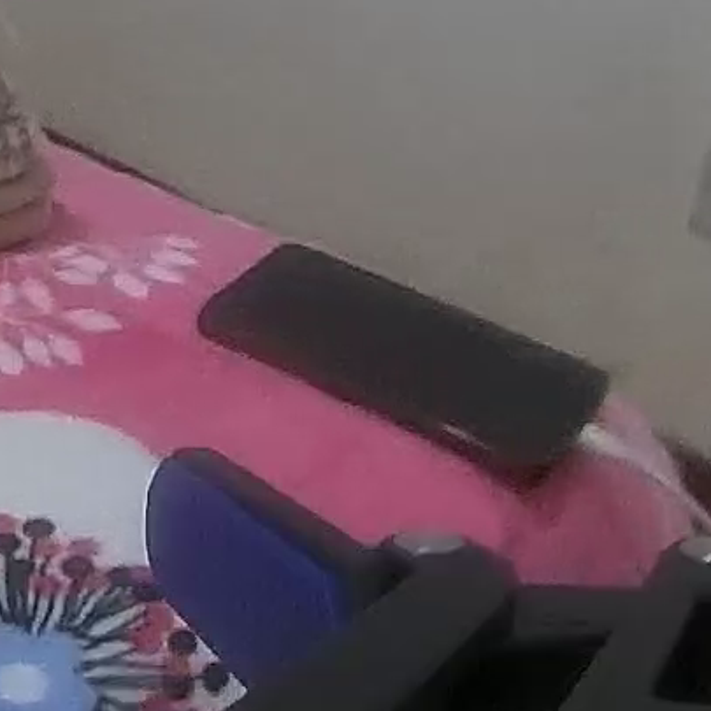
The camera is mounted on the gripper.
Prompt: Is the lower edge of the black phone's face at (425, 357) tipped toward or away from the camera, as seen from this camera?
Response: toward

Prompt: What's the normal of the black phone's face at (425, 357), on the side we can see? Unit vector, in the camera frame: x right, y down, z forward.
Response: (0.09, -0.79, -0.61)

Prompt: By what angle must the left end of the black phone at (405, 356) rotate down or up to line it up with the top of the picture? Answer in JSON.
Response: {"turn": "down", "degrees": 25}

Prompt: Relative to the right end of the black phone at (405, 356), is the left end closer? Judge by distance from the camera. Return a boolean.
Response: false

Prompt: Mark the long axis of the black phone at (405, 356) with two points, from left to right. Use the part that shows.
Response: (214, 270) and (592, 443)

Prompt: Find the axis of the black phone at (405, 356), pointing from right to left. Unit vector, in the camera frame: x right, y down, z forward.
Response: (-0.84, -0.39, 0.37)

